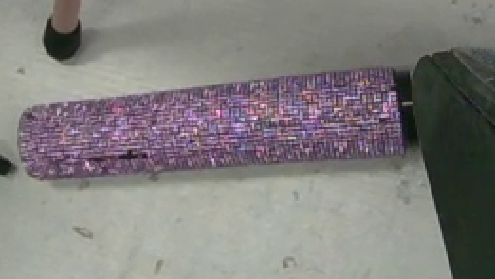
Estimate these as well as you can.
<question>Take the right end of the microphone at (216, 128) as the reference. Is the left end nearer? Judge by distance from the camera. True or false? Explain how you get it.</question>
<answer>Ends: left (19, 146); right (413, 108)
Axis, right to left (right, down, forward): x=-0.98, y=0.10, z=0.16
Result: false</answer>
